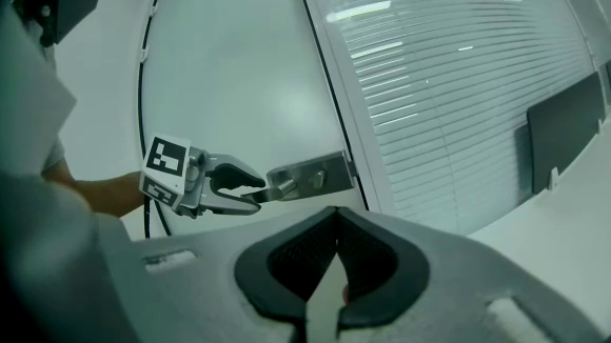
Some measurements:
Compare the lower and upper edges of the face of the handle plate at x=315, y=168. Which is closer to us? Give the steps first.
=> Normal (right, down, forward): (-0.37, 0.24, -0.90)
Result: Upper.
